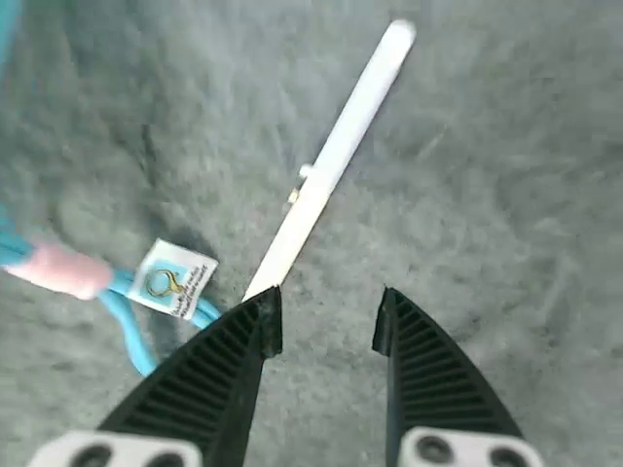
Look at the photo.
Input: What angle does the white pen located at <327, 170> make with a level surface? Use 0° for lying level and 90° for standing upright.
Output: 0 degrees
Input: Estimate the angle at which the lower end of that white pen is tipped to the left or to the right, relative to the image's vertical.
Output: 29 degrees left
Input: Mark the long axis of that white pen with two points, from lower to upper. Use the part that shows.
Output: <252, 304> and <409, 21>
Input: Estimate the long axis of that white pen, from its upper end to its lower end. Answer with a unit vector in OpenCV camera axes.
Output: x=-0.48, y=0.85, z=0.22
